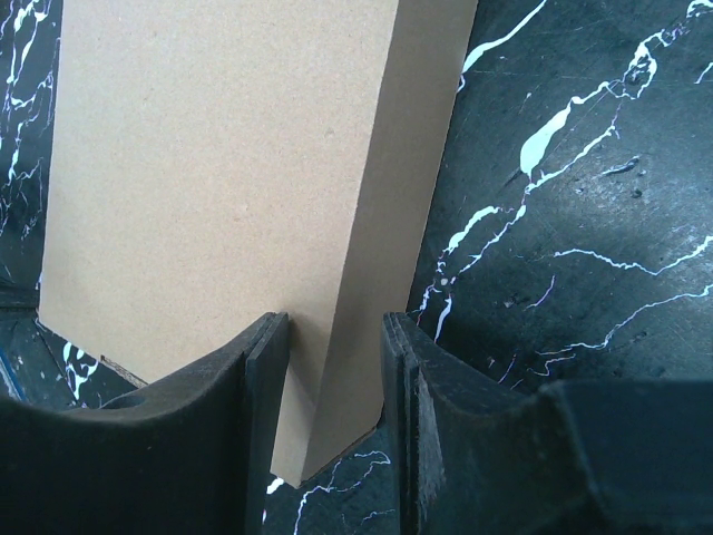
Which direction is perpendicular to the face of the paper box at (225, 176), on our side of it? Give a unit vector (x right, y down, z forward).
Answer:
[-0.49, 0.04, -0.87]
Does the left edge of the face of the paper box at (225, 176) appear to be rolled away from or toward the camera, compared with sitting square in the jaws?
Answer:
Away from the camera
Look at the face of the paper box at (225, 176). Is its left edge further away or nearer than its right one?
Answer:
Further away
